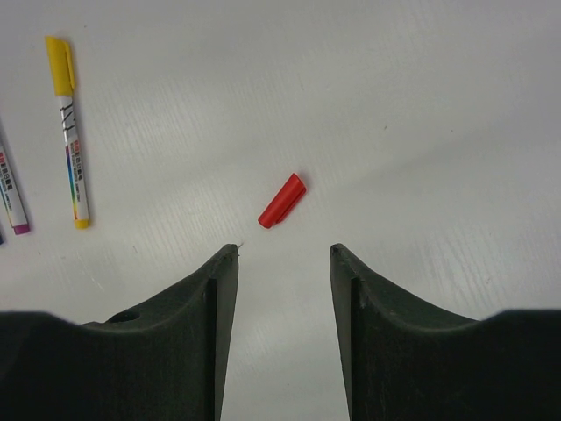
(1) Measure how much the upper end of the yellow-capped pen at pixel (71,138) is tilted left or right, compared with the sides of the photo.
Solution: Left by 8 degrees
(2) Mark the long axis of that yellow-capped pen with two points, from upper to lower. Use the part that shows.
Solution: (56,37) and (84,228)
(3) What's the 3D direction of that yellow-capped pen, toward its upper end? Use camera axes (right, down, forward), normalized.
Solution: [-0.06, -0.99, -0.13]
